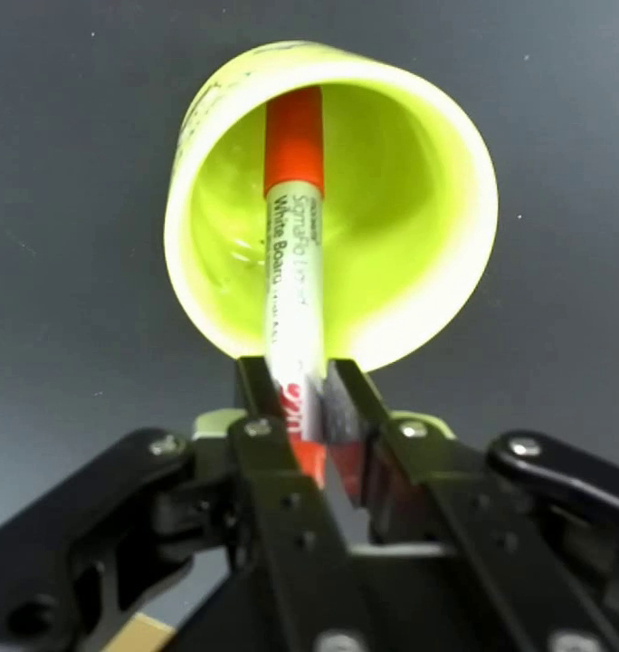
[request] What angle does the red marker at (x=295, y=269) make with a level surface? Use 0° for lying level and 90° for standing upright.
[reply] 52 deg
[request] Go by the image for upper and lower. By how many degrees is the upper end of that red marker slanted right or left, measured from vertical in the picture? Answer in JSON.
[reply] {"direction": "left", "degrees": 1}
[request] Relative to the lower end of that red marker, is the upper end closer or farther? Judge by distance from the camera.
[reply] farther
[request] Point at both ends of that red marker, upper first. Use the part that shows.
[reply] (x=293, y=88) and (x=298, y=443)
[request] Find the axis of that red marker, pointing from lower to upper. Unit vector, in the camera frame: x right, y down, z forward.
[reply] [-0.02, -0.91, 0.41]
